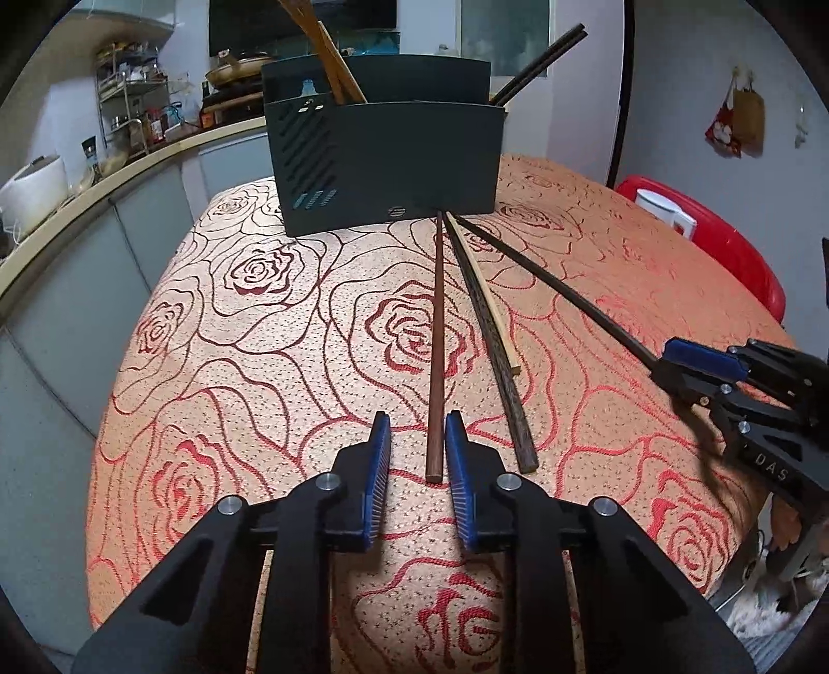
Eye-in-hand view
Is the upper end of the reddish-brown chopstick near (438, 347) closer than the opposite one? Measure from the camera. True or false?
false

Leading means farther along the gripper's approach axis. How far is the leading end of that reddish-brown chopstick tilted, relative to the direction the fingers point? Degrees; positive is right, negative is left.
5

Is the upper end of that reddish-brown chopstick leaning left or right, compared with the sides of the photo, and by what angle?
right by 1°

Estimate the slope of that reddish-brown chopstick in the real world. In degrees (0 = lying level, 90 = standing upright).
0°

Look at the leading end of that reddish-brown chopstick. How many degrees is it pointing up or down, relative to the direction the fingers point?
up by 29°

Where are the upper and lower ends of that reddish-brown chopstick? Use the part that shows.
(439, 211) and (433, 483)

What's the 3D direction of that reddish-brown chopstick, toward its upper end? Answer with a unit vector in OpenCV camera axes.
[0.07, -0.68, 0.73]

